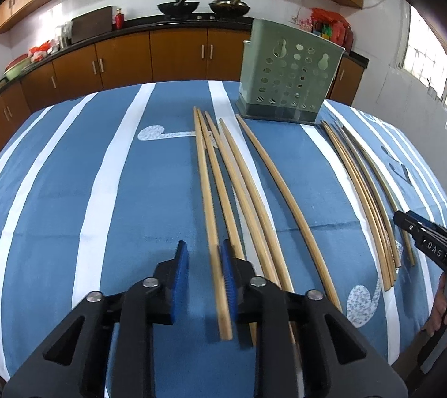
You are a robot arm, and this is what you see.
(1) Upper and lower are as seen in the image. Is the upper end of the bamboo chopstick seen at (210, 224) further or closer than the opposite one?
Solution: further
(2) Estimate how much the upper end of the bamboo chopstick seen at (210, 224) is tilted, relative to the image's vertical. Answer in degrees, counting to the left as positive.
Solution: 8
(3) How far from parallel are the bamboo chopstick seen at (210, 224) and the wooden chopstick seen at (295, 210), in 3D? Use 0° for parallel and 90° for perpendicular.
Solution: 7 deg
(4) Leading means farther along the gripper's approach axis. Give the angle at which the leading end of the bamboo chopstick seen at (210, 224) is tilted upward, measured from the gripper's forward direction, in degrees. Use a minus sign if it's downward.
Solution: 39
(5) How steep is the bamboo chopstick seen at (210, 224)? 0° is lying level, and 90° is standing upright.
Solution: 1 deg
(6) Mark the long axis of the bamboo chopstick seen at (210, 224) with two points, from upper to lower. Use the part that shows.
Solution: (194, 107) and (226, 340)
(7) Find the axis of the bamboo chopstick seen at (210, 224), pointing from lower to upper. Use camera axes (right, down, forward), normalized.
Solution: (-0.16, -0.81, 0.56)
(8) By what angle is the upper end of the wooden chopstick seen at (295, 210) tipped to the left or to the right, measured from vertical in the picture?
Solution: 27 deg left
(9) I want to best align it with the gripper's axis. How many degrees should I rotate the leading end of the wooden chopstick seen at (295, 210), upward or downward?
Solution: turn it 39 deg down
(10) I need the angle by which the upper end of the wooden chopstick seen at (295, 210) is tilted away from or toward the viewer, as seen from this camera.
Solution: 30 deg away
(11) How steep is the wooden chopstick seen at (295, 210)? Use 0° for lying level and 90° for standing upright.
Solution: 0 deg
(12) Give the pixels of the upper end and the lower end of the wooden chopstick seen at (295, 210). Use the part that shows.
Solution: (236, 114) and (337, 312)
